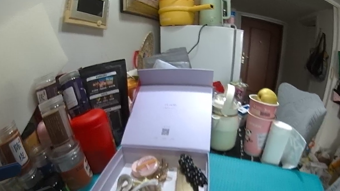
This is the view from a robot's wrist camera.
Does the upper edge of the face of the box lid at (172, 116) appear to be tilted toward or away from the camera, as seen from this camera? away
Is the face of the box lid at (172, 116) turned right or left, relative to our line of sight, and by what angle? 8 deg left
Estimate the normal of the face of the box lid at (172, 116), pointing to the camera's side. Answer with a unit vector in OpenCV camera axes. (-0.12, -0.70, -0.71)
